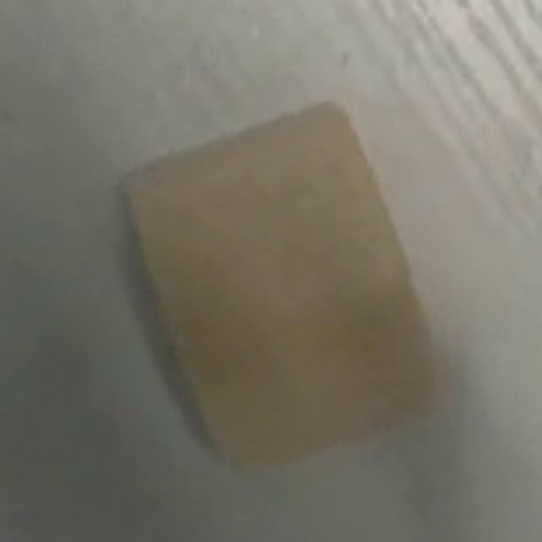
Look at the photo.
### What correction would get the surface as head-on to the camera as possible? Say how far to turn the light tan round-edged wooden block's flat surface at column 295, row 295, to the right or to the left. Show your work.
Normal (right, down, forward): [0.05, 0.21, -0.98]
Result: turn it to the left by 4 degrees

